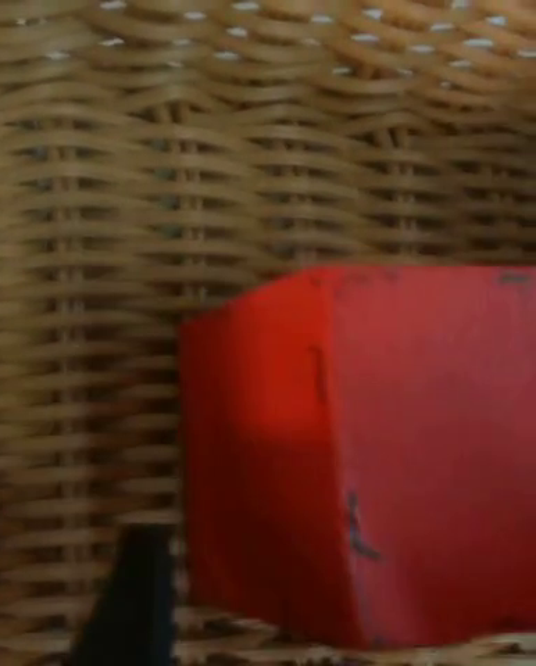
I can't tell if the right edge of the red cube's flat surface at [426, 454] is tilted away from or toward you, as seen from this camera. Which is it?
Away.
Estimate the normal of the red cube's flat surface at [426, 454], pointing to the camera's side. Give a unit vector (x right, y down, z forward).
[0.40, -0.16, -0.90]
